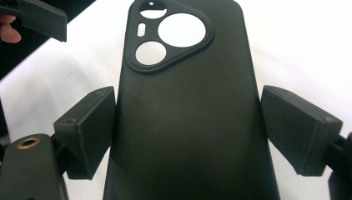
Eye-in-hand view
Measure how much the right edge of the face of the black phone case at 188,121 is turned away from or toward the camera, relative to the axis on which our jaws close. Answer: 1 degree toward
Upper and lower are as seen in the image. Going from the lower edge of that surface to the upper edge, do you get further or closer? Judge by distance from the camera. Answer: further
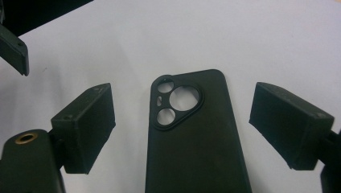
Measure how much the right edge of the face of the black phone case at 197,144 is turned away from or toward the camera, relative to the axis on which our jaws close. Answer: 13 degrees toward
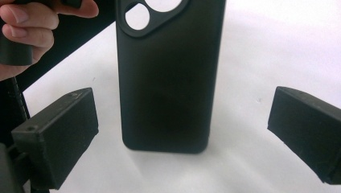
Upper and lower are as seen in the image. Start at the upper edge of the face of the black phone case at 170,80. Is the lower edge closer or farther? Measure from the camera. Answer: farther
